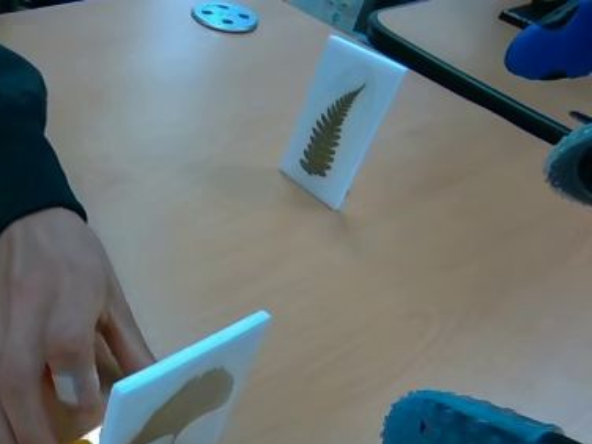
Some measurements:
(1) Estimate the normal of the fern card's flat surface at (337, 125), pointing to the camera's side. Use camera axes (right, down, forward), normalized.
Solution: [-0.47, 0.09, -0.88]
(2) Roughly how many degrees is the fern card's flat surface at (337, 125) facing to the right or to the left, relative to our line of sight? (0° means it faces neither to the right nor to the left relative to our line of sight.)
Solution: 25 deg left.
